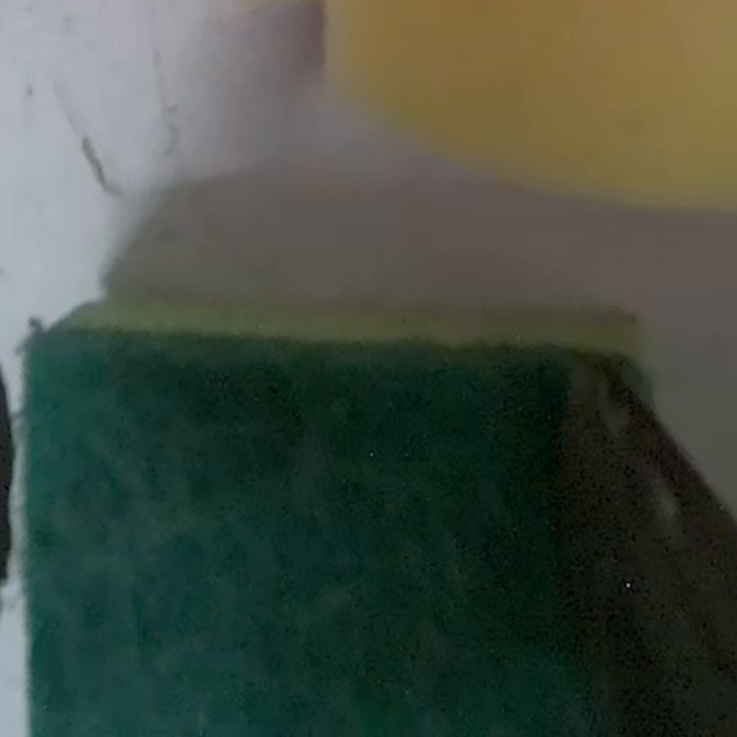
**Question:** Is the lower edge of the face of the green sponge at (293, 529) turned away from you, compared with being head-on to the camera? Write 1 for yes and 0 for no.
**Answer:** 1

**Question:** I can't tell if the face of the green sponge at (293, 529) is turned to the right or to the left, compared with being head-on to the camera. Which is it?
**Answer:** to the left

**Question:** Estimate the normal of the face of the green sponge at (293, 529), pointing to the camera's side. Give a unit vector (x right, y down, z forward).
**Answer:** [-0.10, 0.31, -0.95]

